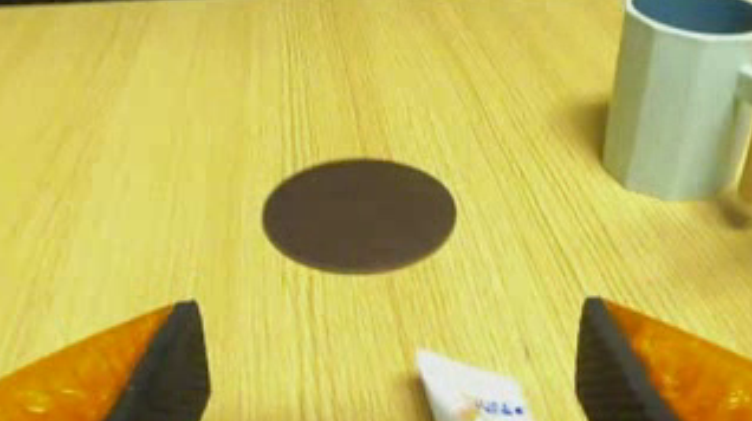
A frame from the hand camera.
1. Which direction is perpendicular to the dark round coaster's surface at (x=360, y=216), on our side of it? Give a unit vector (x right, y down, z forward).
(-0.04, -0.76, -0.64)
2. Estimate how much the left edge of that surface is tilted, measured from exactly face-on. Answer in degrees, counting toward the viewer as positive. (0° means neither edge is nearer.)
-4
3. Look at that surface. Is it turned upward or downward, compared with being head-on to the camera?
up
